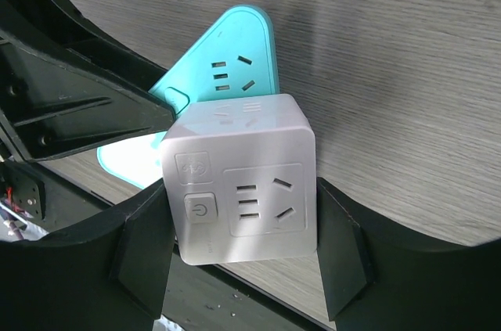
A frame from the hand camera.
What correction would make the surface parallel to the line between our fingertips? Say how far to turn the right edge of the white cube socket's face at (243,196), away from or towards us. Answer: Turn it 1° away from us
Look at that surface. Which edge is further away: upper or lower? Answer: The lower edge
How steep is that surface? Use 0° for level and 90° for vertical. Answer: 26°
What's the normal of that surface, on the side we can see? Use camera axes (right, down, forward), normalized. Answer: x=-0.02, y=0.37, z=-0.93
